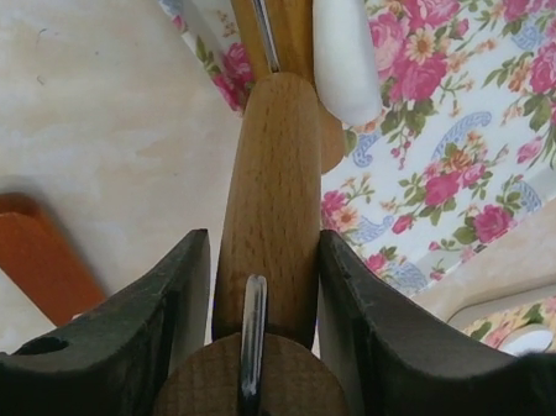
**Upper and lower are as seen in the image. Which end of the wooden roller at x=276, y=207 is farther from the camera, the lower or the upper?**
the upper end

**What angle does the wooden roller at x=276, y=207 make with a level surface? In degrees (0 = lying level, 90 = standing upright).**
64 degrees

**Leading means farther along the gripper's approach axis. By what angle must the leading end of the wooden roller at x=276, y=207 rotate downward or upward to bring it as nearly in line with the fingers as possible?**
turn it 5 degrees upward

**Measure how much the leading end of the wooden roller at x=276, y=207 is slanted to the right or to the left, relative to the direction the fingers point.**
2 degrees to the right

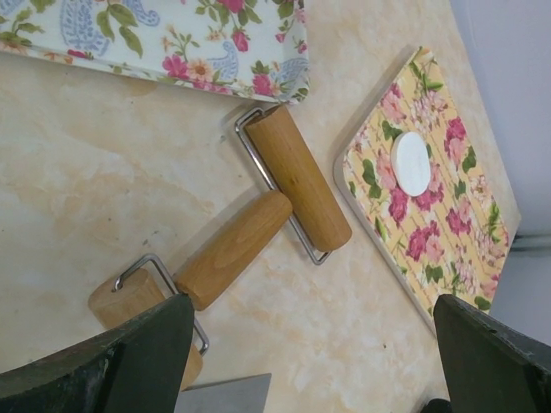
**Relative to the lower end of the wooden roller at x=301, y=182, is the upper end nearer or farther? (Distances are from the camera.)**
nearer

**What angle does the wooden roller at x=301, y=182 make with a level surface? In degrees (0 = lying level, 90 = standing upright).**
1 degree

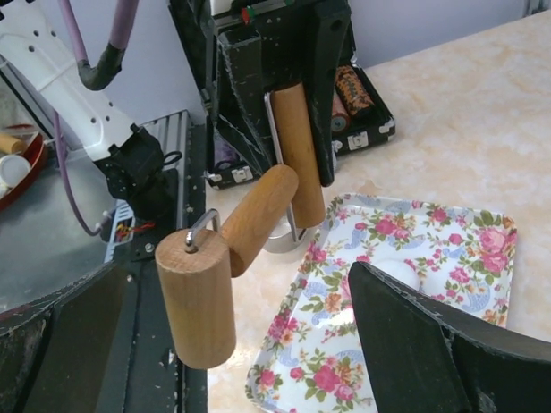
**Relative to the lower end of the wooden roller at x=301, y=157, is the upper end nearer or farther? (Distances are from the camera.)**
nearer

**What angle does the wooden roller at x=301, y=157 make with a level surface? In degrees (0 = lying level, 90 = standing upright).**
72 degrees

